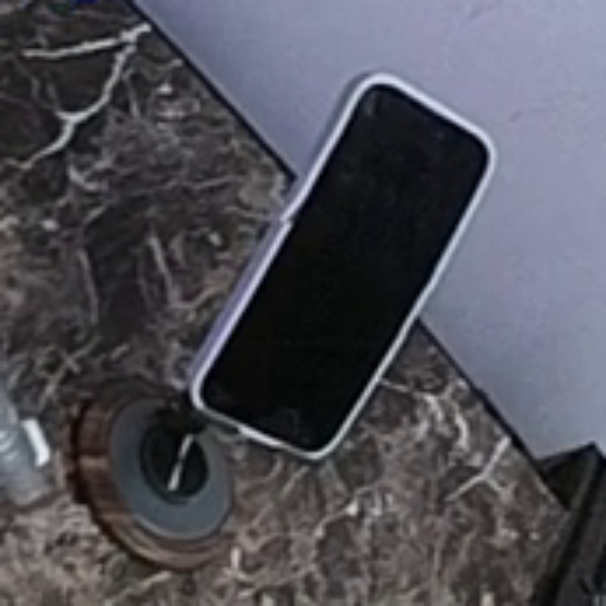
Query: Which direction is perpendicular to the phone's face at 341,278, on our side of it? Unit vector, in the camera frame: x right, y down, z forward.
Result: (0.37, 0.35, -0.86)
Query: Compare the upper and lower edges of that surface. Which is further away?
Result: Lower.
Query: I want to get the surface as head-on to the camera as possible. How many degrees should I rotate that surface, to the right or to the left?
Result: Turn it left by 25°.
